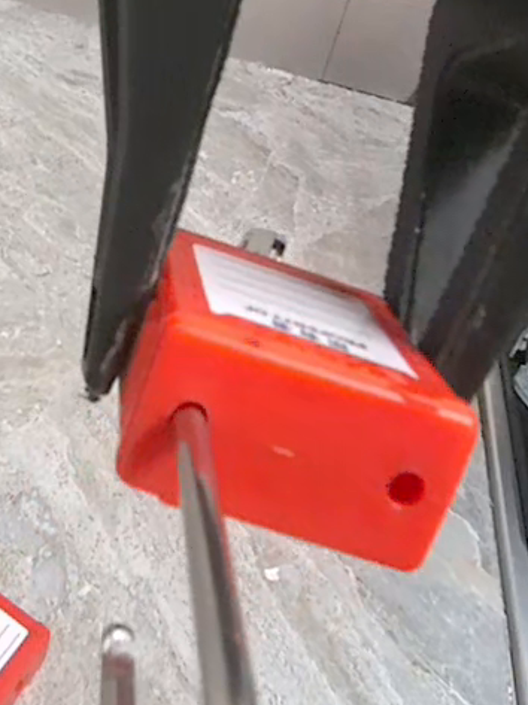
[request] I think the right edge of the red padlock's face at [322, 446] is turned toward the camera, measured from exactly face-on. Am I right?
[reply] No.
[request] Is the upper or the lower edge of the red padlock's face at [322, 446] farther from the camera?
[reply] The lower edge.
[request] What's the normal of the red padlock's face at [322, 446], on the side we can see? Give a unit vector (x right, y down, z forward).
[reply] [0.13, 0.39, -0.91]
